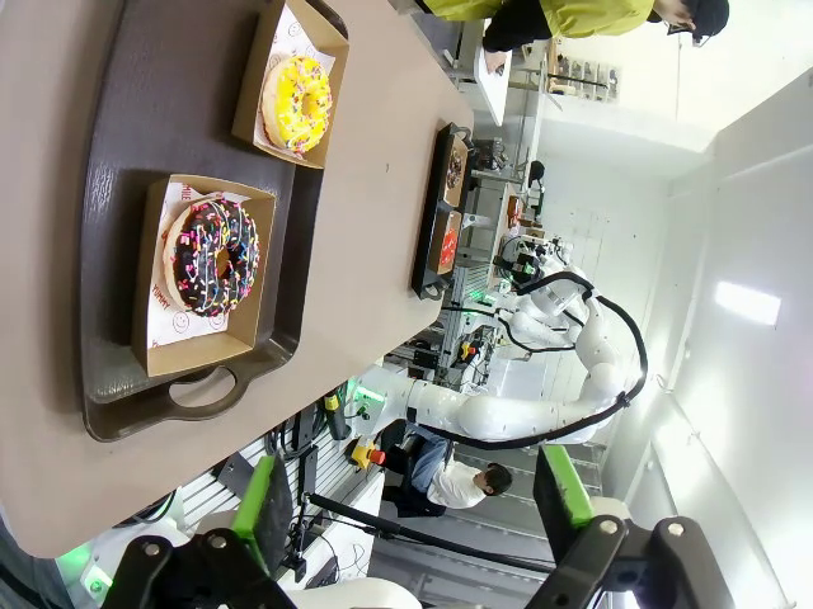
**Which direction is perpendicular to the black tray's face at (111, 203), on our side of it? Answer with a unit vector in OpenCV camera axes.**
x=0.93, y=0.22, z=-0.30

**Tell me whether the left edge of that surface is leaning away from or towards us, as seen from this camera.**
Towards

